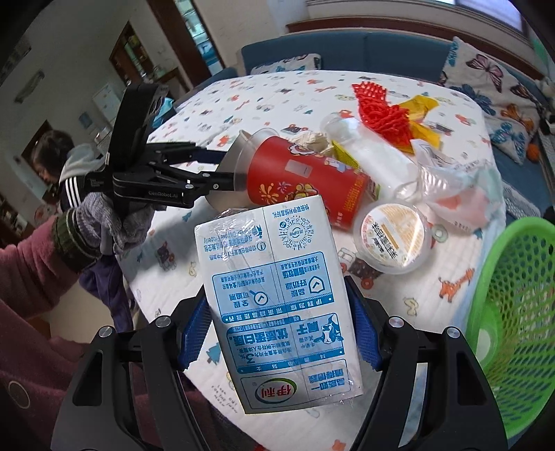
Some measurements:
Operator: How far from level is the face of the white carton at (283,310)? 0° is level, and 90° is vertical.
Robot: 23°.
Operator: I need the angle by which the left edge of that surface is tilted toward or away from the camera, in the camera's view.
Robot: Away by 3°.
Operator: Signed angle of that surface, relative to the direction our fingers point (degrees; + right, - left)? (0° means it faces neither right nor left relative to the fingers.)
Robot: -5
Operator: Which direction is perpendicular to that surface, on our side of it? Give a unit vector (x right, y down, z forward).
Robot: x=-0.08, y=-0.24, z=-0.97
